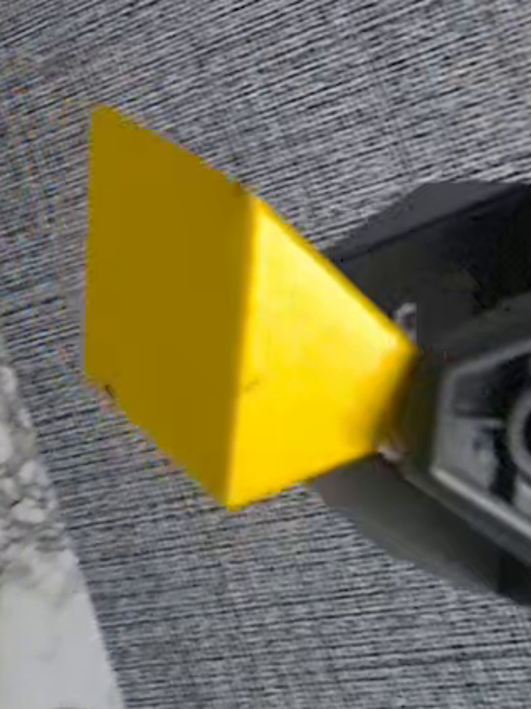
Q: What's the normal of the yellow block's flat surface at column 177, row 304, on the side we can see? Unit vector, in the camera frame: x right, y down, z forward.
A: (-0.66, 0.27, -0.70)
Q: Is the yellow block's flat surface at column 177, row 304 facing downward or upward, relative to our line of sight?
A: down
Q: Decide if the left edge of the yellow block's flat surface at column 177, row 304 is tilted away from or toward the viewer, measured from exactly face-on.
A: away
